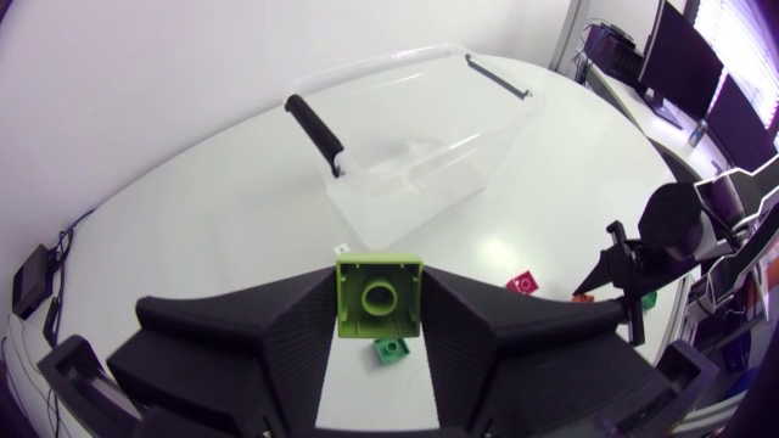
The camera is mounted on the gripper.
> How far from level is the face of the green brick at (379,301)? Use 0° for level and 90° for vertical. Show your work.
Normal (right, down, forward): [0.02, 0.04, -1.00]
Up: [0.06, -0.54, -0.84]
Result: 35 deg.
